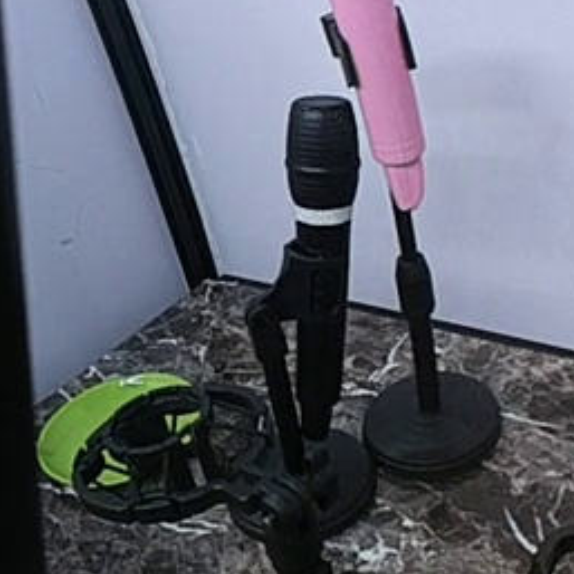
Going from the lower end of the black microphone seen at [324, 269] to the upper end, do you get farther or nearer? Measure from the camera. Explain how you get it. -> Ends: upper [321, 96]; lower [317, 441]
Axis, lower to upper (right, down, forward): x=-0.01, y=-0.90, z=-0.44
Result: nearer
